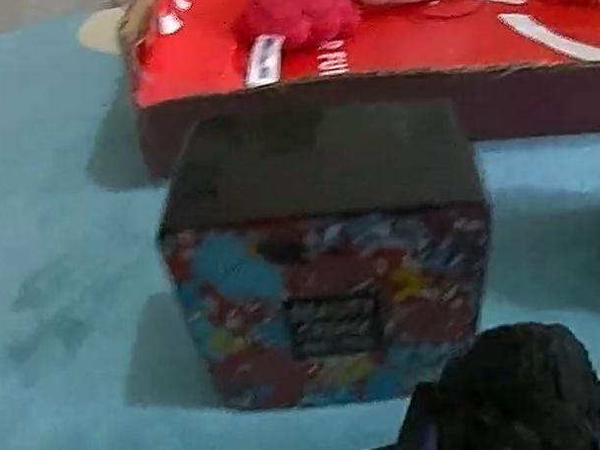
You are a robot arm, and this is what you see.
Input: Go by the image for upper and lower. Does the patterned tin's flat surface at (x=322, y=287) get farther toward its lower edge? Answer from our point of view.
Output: yes
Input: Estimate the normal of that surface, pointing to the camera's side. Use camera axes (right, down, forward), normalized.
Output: [-0.01, 0.65, -0.76]
